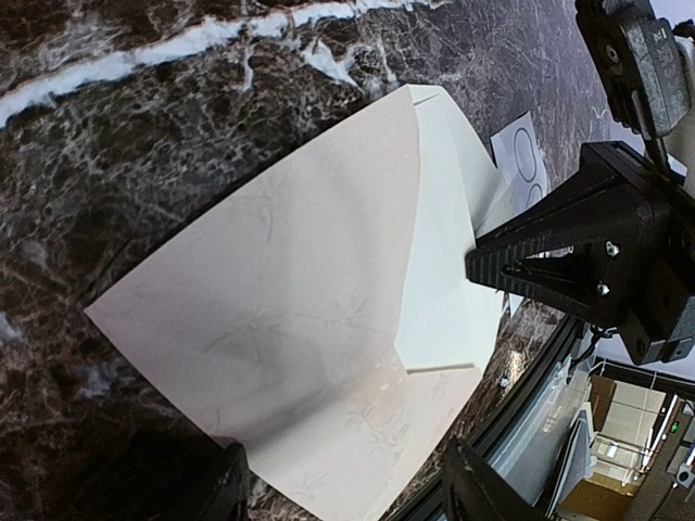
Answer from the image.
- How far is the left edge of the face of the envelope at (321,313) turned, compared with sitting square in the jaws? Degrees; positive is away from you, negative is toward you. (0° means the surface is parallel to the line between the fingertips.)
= -42
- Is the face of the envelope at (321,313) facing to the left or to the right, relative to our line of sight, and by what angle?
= right by 40 degrees
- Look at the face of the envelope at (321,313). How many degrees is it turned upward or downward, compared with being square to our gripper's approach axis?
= up by 11 degrees
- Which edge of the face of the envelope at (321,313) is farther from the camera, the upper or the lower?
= lower
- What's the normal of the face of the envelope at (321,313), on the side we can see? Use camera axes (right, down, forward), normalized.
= x=0.67, y=0.15, z=-0.72
